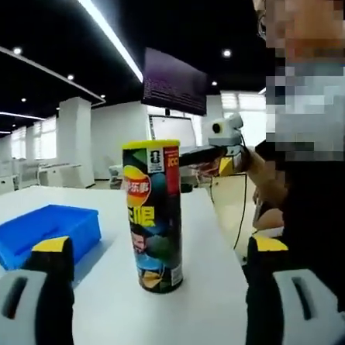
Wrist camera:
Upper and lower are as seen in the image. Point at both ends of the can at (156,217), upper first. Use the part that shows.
(151,140) and (161,293)
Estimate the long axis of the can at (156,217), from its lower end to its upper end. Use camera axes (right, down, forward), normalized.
[-0.04, -0.99, -0.15]
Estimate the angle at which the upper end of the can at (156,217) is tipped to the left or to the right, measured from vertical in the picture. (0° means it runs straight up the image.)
4 degrees left
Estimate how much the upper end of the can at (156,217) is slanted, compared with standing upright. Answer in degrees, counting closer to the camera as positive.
1
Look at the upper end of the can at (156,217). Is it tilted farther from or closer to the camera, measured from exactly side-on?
closer
